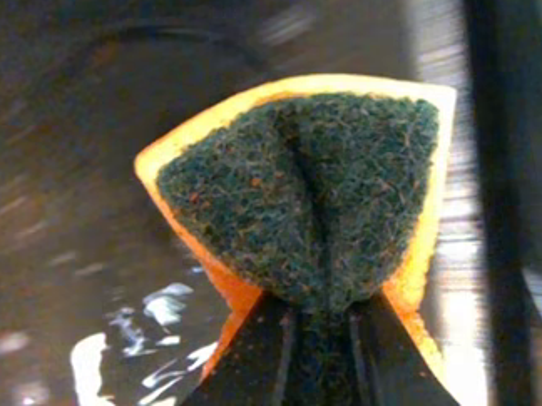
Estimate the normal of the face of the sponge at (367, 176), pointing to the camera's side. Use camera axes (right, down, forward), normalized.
[-0.08, -0.05, -1.00]

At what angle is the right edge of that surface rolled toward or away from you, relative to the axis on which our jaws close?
1 degree away.

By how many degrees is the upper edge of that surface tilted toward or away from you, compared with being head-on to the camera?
5 degrees away.

